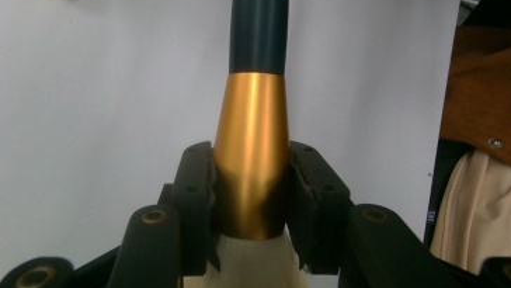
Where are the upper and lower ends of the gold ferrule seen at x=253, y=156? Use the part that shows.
x=256, y=73 and x=249, y=239
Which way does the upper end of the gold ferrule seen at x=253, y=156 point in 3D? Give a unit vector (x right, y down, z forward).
(0.04, -1.00, -0.03)
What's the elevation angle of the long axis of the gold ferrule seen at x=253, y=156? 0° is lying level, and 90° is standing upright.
19°
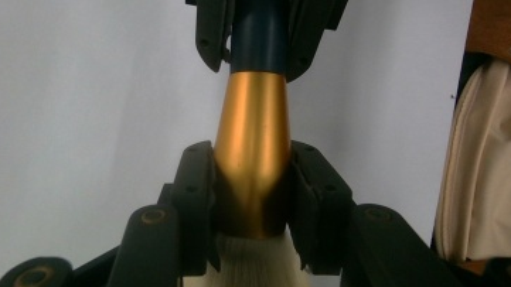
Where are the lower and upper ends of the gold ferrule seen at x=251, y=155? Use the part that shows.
x=252, y=238 and x=250, y=72
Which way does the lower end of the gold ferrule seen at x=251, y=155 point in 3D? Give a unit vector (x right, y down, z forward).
(0.01, 1.00, -0.08)
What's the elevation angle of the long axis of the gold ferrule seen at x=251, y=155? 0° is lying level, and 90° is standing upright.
0°
